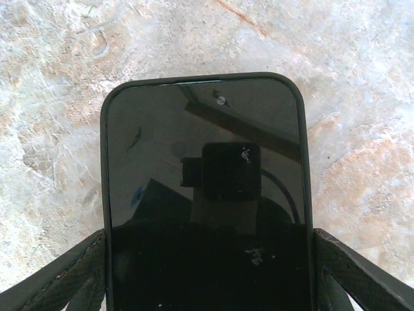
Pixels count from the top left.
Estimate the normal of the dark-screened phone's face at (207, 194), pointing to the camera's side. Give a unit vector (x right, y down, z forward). (0.03, -0.06, -1.00)
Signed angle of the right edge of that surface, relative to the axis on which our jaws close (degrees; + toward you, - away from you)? -2
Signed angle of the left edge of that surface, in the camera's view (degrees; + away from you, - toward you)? -2
